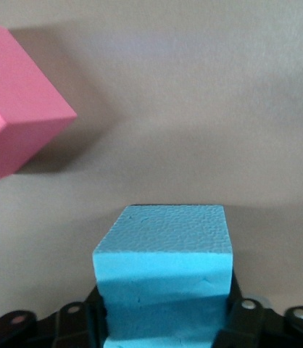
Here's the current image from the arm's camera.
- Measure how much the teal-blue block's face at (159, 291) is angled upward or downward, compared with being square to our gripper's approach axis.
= downward by 11°
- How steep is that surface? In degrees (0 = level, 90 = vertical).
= 4°
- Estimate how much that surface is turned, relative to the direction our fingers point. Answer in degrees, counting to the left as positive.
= 3
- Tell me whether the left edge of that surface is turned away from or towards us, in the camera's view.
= away from us
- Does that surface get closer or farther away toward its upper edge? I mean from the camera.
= closer
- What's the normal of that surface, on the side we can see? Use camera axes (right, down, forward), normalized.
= (-0.17, 0.29, -0.94)
